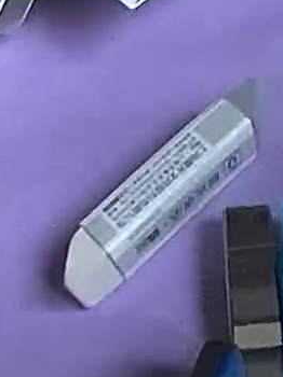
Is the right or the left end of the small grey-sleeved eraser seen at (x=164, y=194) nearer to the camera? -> the left end
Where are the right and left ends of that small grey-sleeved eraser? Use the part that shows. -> (x=265, y=99) and (x=66, y=291)
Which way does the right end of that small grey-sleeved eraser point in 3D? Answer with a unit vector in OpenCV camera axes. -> x=0.72, y=-0.68, z=0.16
